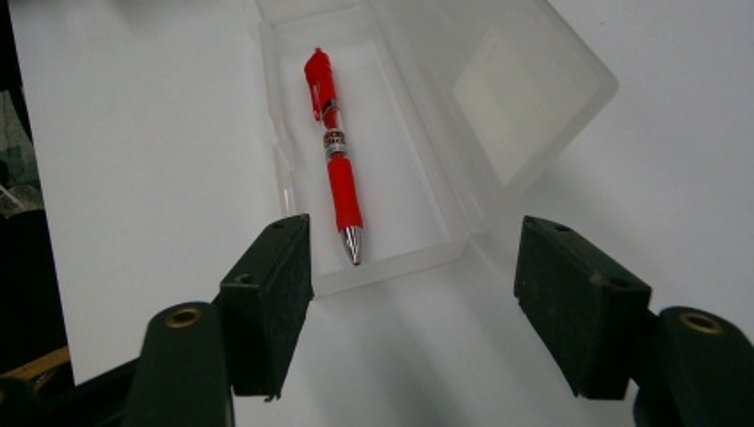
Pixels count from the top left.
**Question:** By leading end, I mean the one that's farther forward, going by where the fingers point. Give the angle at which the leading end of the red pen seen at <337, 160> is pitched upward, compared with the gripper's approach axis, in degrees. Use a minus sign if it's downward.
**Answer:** 40

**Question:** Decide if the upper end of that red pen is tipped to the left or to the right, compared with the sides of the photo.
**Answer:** left

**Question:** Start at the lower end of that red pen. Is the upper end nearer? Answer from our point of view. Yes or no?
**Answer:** no

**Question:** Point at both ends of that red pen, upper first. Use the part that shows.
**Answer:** <314, 49> and <358, 264>

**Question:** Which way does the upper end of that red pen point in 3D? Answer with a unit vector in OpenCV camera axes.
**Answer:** (-0.21, -0.83, 0.52)

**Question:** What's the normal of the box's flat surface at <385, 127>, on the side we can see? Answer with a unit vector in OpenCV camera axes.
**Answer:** (-0.10, -0.52, -0.85)

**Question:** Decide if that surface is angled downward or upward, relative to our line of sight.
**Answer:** up

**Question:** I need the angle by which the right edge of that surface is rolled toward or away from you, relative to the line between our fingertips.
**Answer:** 6° toward

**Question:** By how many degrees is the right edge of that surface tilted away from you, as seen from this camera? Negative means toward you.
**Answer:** -6

